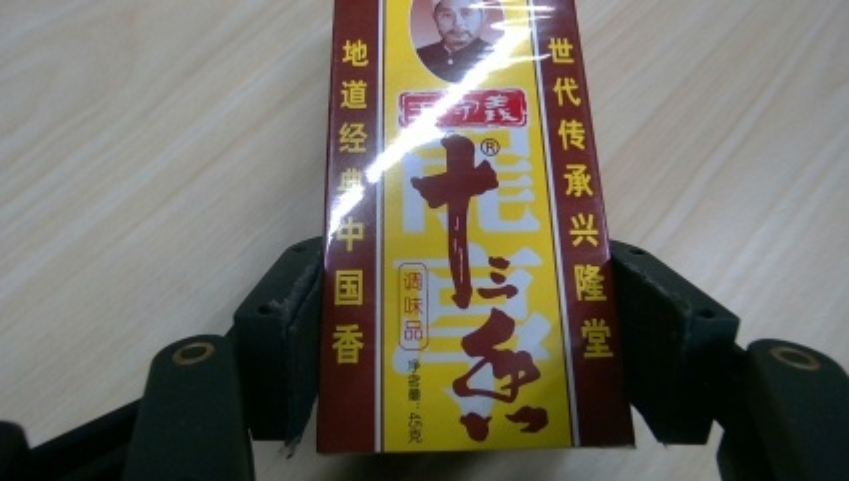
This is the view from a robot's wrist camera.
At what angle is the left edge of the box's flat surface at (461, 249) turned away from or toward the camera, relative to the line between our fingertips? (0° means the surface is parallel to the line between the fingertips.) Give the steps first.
Normal (right, down, forward): (0.00, -0.26, -0.97)
Line between the fingertips: (1.00, 0.00, 0.00)
Result: 0°
